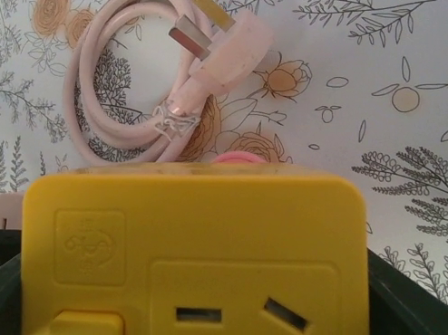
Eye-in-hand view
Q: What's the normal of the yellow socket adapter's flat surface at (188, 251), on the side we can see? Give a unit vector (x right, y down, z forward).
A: [-0.04, 0.10, -0.99]
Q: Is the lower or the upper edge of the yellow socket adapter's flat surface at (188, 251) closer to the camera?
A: upper
